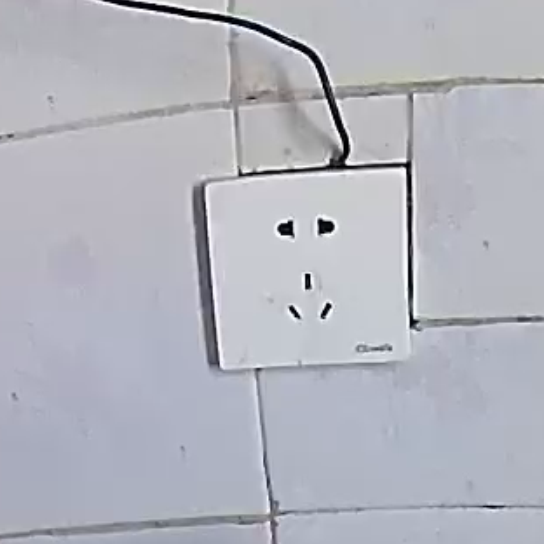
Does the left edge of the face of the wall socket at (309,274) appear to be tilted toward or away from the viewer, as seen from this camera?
away
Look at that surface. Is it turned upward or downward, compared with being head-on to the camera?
down
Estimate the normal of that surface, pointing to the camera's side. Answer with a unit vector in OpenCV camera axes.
(-0.20, 0.26, -0.94)
